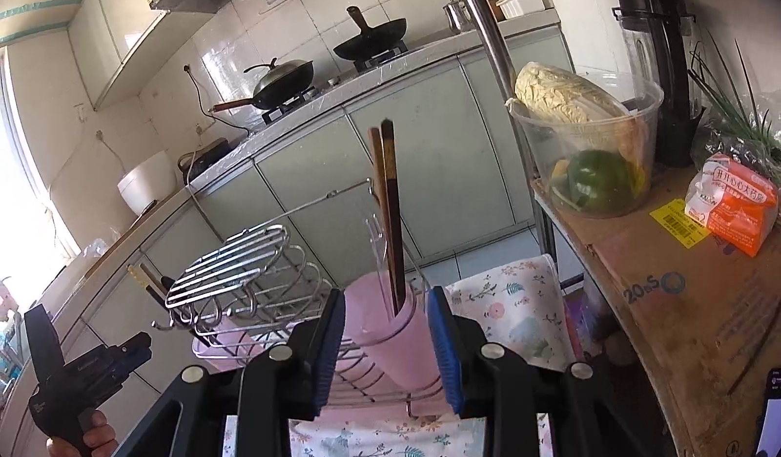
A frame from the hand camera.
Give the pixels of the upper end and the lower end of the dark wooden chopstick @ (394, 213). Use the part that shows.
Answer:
(386, 118) and (401, 309)
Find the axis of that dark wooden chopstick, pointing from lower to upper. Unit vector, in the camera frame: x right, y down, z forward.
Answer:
x=-0.07, y=-0.86, z=-0.50
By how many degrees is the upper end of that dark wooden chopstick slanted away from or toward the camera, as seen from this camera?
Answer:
Toward by 31 degrees
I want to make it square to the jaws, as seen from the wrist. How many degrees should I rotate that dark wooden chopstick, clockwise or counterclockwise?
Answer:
Turn it clockwise by 5 degrees
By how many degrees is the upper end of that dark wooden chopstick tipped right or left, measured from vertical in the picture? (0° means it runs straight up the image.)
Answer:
Left by 4 degrees
